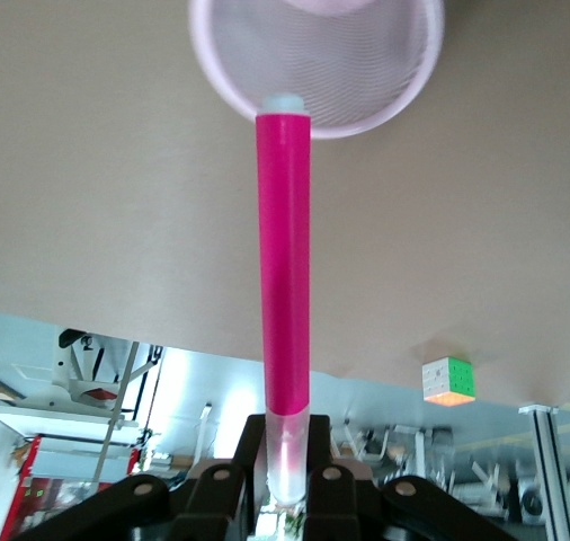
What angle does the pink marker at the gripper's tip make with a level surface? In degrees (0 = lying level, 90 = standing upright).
40°
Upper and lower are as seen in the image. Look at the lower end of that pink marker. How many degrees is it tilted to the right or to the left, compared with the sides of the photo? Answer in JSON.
{"direction": "none", "degrees": 0}
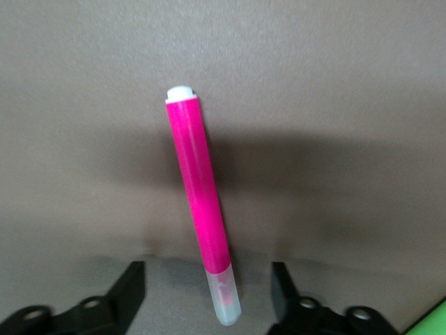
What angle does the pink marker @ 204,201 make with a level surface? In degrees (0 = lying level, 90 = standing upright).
1°
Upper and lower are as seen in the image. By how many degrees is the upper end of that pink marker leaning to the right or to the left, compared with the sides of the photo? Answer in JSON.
{"direction": "left", "degrees": 14}
